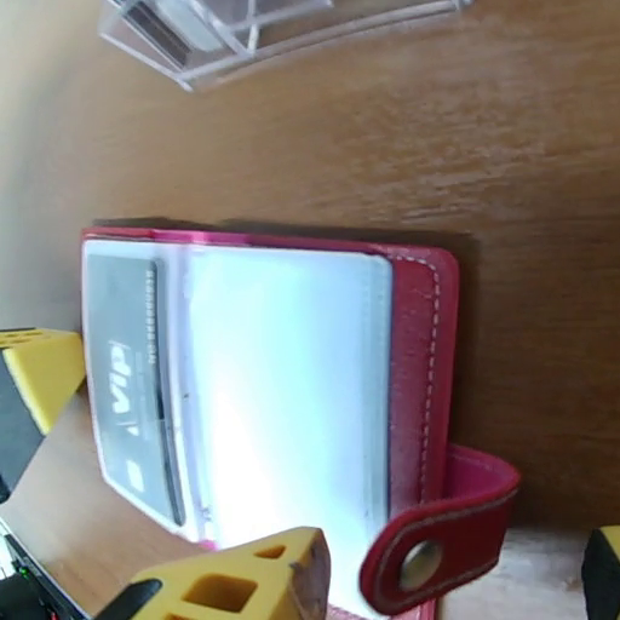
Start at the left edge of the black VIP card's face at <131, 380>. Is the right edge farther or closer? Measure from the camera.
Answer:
closer
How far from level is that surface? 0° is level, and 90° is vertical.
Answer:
1 degree
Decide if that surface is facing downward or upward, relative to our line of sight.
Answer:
down
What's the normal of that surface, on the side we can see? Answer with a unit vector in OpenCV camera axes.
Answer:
x=-0.59, y=0.11, z=-0.80
